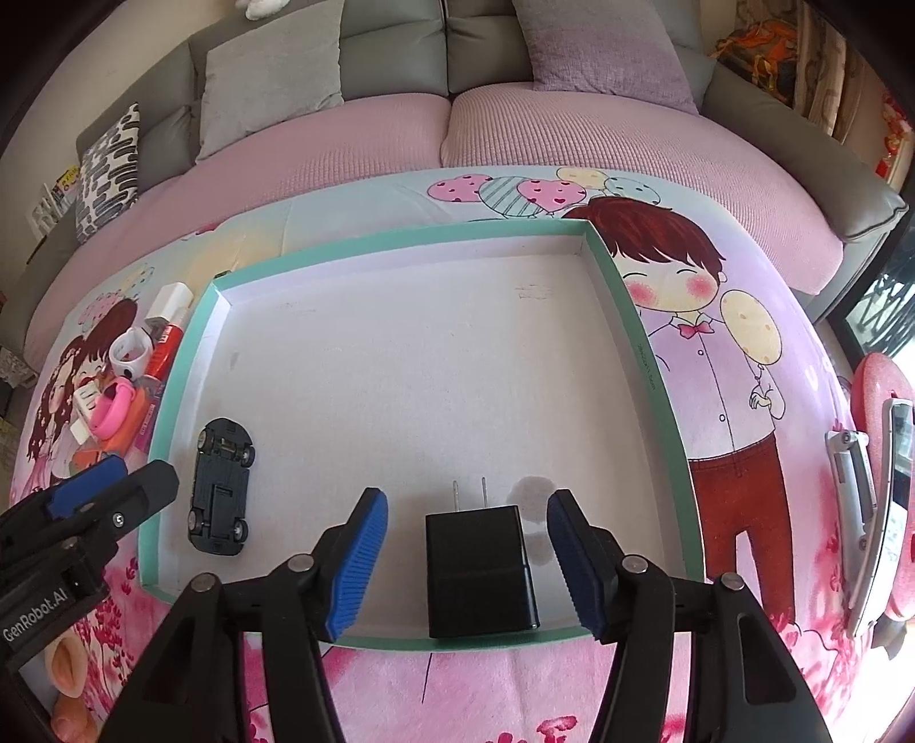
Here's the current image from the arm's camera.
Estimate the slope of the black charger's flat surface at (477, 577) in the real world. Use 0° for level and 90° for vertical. 6 degrees.
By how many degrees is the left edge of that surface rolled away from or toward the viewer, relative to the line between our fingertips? Away by 5 degrees.
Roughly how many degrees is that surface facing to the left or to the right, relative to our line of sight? Left by 3 degrees.
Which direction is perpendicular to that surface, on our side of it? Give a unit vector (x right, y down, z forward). x=-0.10, y=-0.61, z=-0.79
